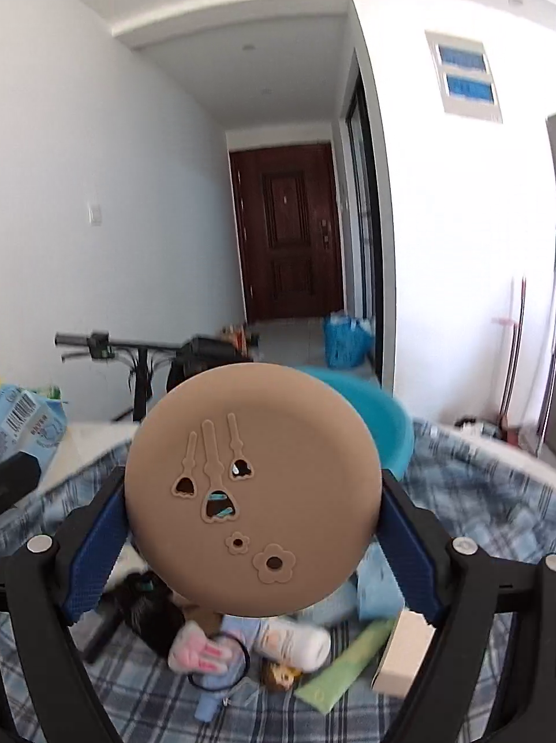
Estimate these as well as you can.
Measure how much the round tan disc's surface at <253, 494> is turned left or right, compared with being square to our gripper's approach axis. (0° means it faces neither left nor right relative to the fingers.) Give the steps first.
Normal (right, down, forward): x=0.00, y=-0.12, z=-0.99
Fingers: x=-0.08, y=-0.24, z=0.97
Result: left by 5 deg
